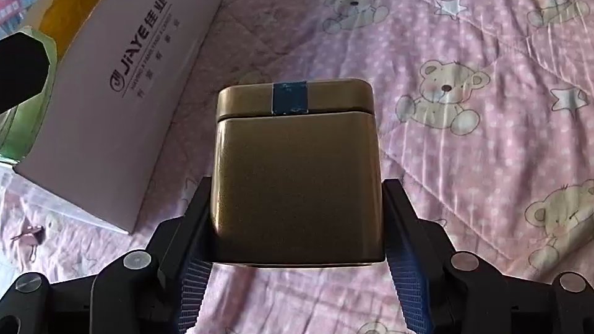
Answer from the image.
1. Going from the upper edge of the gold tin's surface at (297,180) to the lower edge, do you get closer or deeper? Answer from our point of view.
Closer.
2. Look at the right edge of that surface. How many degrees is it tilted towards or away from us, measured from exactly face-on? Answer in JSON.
{"direction": "towards", "degrees": 7}
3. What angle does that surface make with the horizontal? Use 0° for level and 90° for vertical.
20 degrees.
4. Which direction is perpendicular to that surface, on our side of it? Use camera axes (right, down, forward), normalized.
[-0.13, -0.20, -0.97]
